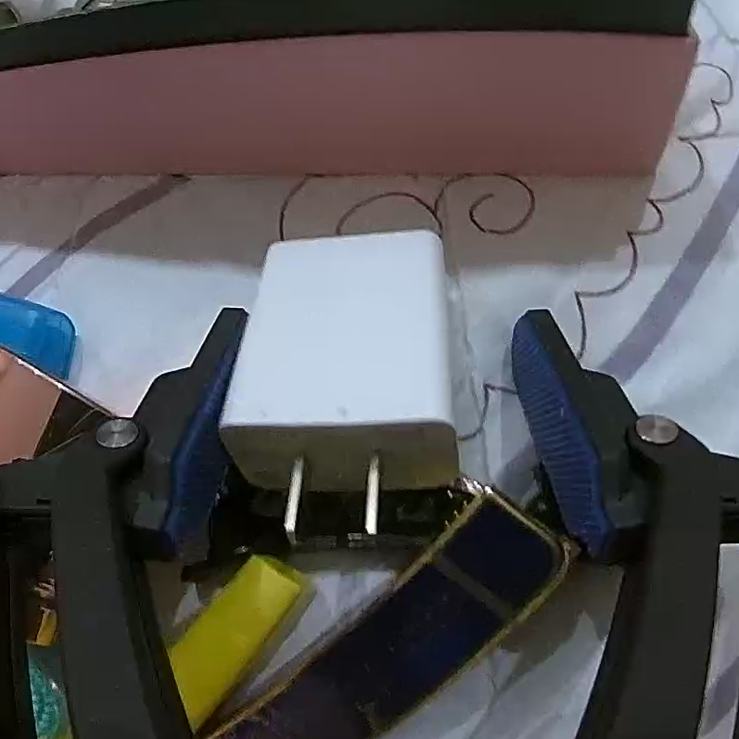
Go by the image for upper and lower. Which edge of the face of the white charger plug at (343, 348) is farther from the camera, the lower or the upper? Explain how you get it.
Normal (right, down, forward): [-0.12, -0.63, -0.76]
Result: Upper.
